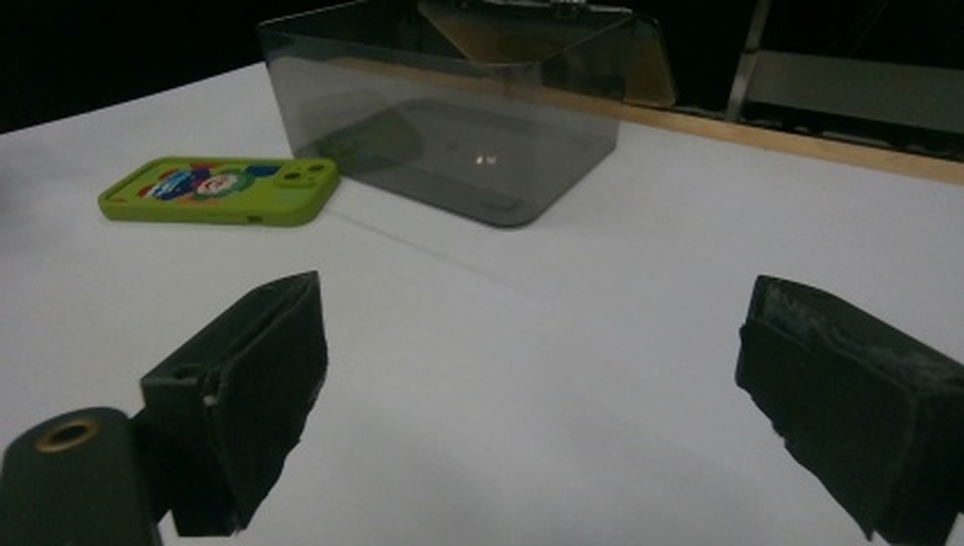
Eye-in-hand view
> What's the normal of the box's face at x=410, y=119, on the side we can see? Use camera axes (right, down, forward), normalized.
[-0.57, 0.51, -0.64]
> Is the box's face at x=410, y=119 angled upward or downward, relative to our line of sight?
down
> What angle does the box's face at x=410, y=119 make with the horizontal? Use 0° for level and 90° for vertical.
89 degrees
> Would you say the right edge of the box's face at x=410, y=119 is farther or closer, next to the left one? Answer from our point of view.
closer
